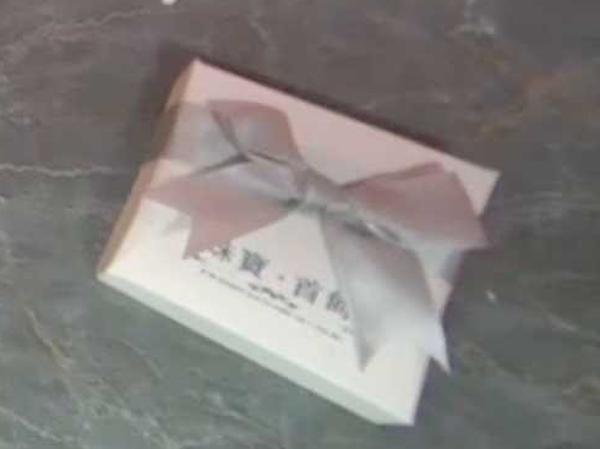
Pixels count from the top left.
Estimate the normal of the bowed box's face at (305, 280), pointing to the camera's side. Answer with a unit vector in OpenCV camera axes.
x=0.27, y=-0.10, z=-0.96
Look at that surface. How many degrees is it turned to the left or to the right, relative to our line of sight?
16 deg to the right
